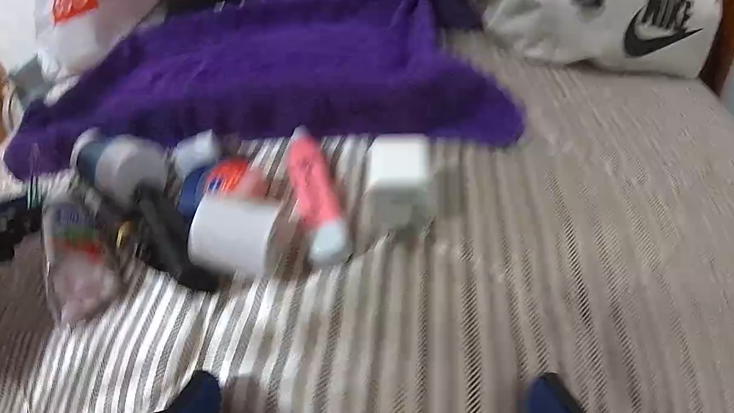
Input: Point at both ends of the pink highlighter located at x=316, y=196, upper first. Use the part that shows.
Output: x=297, y=128 and x=336, y=263
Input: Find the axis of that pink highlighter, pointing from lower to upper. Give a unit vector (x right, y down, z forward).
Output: [-0.28, -0.68, 0.67]
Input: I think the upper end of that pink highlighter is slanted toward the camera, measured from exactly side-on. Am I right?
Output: No
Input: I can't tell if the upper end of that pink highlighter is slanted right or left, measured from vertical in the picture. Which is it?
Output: Left
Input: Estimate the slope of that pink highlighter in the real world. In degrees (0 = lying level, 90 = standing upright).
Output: 0°
